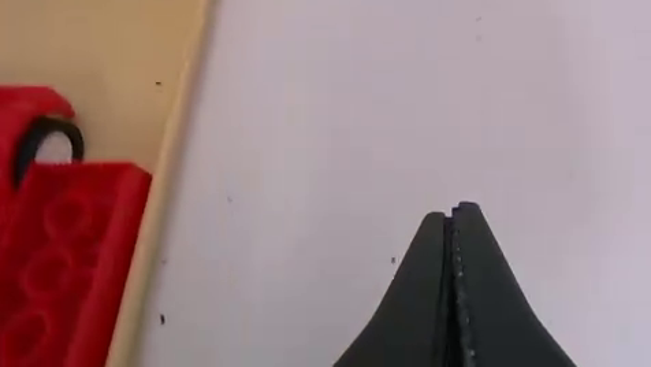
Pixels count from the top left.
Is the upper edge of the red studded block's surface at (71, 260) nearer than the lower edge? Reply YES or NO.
NO
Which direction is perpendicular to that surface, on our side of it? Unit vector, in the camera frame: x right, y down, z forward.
x=-0.06, y=-0.29, z=-0.96
